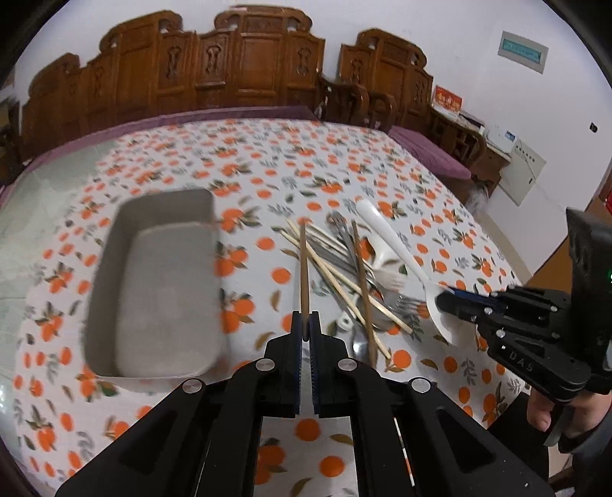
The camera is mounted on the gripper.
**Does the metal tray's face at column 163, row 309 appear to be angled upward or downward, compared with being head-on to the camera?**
Up

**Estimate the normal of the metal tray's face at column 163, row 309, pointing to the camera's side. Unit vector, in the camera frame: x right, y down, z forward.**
[0.17, -0.66, -0.73]

